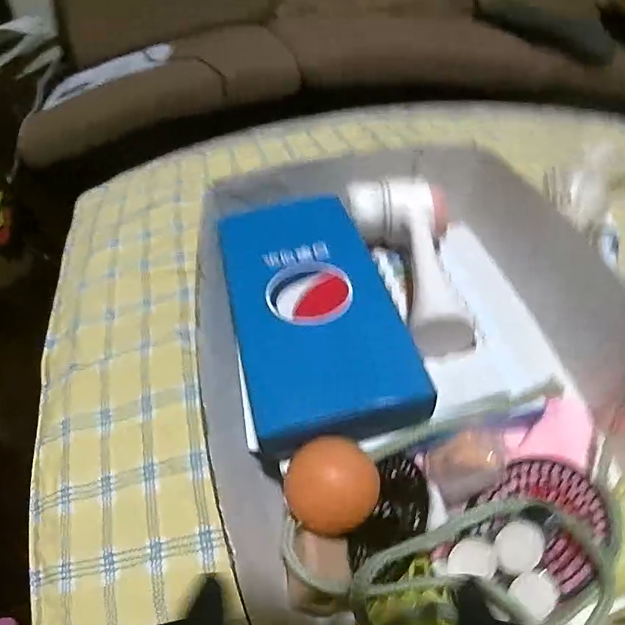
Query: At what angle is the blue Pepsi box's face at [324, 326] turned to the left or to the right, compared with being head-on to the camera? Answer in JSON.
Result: {"direction": "left", "degrees": 4}
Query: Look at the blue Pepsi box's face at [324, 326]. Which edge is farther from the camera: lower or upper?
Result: the upper edge
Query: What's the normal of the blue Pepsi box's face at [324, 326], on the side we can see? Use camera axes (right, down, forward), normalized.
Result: x=-0.07, y=-0.69, z=-0.72
